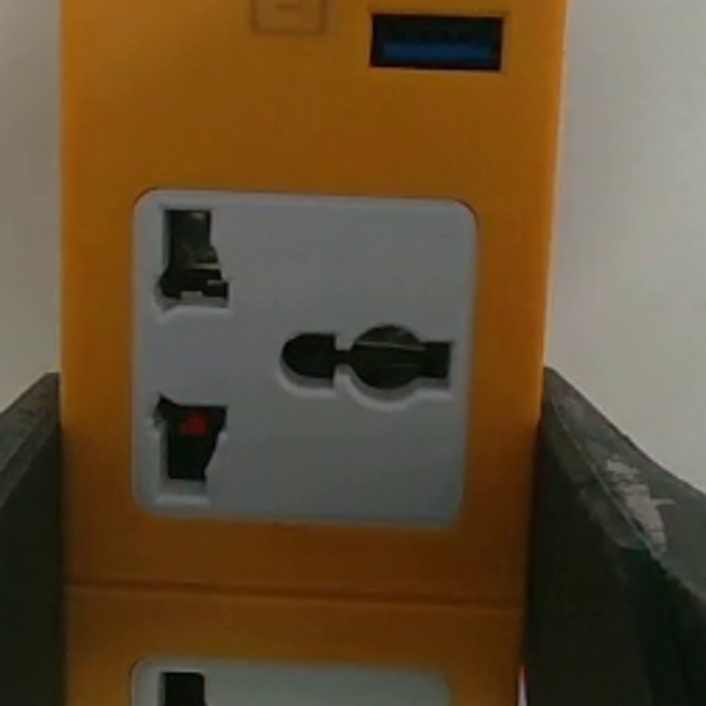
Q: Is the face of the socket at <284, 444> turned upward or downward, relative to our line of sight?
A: Downward.
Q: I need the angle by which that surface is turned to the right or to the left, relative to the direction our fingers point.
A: 2 degrees to the left.
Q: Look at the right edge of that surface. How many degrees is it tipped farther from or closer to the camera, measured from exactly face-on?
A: 3 degrees closer to the camera.
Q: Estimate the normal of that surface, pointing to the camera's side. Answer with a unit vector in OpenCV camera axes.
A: (0.00, 0.26, -0.96)
